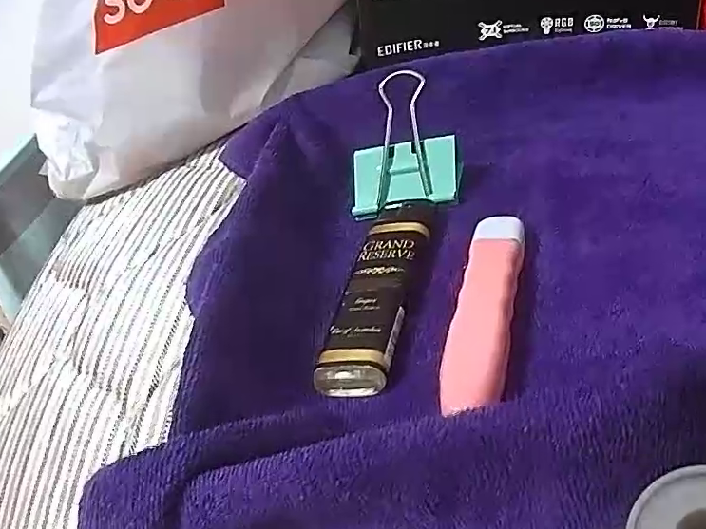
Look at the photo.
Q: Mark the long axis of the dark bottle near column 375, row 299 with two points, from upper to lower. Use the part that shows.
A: column 416, row 199 and column 342, row 402
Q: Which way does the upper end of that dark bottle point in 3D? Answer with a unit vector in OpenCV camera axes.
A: [0.29, -0.66, 0.69]
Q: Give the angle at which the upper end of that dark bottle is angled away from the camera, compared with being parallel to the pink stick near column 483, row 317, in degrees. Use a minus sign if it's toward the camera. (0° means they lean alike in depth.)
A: -1
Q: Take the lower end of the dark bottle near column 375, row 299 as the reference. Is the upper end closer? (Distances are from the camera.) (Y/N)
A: N
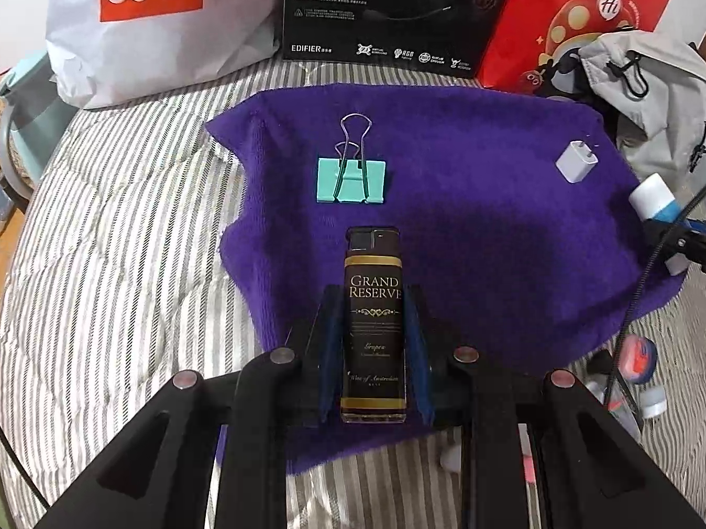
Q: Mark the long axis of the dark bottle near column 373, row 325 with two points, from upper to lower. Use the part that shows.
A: column 375, row 227 and column 372, row 422
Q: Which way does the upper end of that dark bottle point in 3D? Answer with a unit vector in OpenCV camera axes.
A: [0.05, -0.92, 0.39]
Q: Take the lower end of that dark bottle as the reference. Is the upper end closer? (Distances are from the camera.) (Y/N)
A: N
